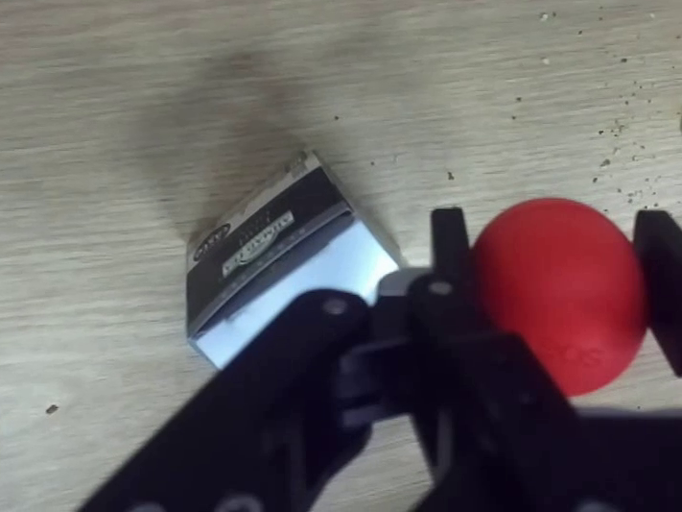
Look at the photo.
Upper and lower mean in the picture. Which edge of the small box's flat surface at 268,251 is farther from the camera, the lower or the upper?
The upper edge

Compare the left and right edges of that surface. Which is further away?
The left edge

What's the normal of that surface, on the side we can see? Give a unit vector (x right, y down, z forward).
x=-0.61, y=-0.65, z=-0.46

